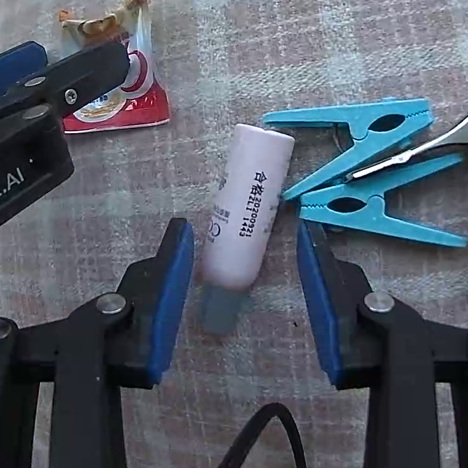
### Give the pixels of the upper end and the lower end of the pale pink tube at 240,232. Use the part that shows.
267,130 and 211,333

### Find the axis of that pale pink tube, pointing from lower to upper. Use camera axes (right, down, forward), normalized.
[0.24, -0.92, -0.31]

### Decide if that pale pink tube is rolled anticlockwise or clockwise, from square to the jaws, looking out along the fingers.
clockwise

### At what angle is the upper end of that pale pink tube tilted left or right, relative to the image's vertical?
15° right

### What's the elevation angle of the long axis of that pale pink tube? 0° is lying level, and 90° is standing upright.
5°

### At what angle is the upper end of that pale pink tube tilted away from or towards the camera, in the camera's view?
19° towards

